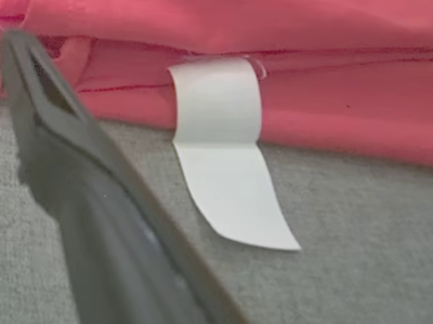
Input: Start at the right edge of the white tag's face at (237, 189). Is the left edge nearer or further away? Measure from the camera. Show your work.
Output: Normal (right, down, forward): (0.40, -0.54, -0.74)
Result: Nearer.
